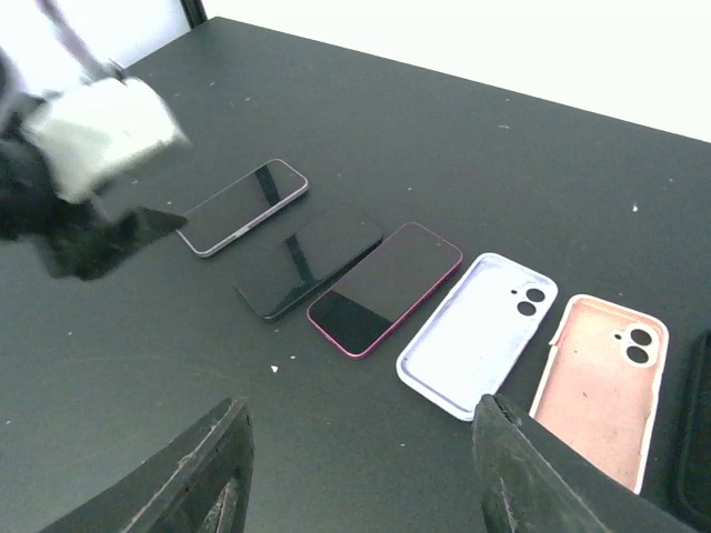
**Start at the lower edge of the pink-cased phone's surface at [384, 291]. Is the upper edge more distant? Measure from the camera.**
Yes

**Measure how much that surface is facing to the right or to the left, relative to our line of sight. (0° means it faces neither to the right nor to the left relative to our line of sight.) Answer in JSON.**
{"direction": "left", "degrees": 5}

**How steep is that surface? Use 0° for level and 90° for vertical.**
1 degree

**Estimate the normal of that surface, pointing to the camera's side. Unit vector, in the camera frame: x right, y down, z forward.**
(-0.12, -0.59, -0.80)

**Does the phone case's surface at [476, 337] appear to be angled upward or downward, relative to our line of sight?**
Up

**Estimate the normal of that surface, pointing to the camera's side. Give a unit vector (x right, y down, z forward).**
(-0.10, -0.61, -0.79)

